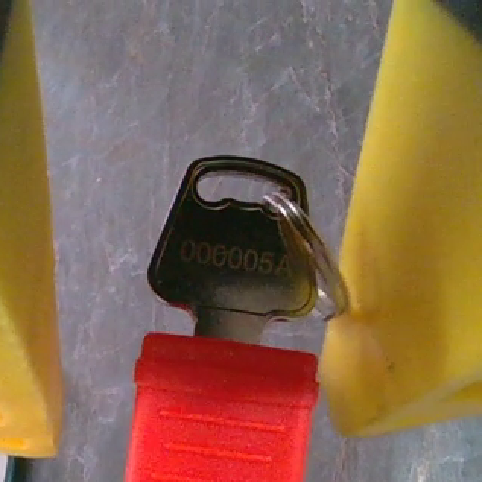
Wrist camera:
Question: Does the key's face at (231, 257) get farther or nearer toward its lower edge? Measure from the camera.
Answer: nearer

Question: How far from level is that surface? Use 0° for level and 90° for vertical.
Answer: 52 deg

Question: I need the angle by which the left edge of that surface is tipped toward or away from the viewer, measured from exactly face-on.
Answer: 7 deg toward the viewer

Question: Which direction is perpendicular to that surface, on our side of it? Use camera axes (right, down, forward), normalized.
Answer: [0.13, -0.30, -0.95]

